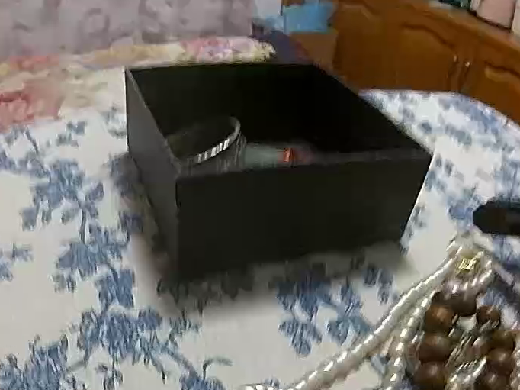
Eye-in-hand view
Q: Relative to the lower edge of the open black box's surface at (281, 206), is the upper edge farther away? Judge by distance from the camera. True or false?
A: false
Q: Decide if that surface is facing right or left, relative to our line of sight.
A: right
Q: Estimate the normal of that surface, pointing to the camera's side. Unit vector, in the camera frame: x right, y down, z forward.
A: x=0.38, y=0.57, z=-0.73
